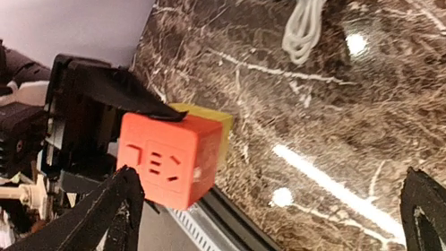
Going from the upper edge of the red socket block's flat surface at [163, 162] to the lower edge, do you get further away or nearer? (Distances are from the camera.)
Further away
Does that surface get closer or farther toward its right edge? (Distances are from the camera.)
Closer
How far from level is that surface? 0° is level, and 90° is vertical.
30°
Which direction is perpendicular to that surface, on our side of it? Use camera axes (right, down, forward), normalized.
[-0.30, 0.11, -0.95]
